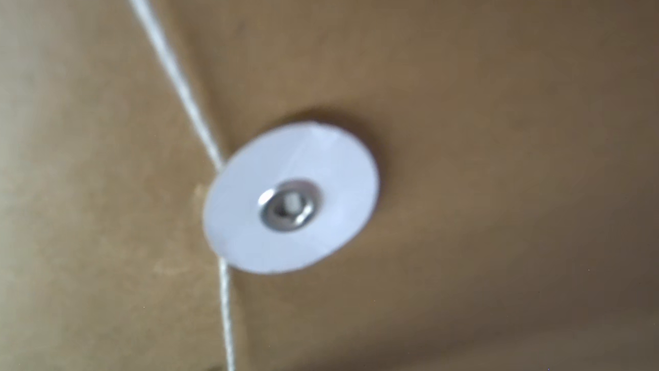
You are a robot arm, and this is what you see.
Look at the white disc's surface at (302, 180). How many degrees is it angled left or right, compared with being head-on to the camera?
7° right

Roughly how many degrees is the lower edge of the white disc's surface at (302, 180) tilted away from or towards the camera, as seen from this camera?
29° away

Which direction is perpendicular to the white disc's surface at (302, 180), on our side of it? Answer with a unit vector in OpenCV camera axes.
[0.17, 0.50, -0.85]

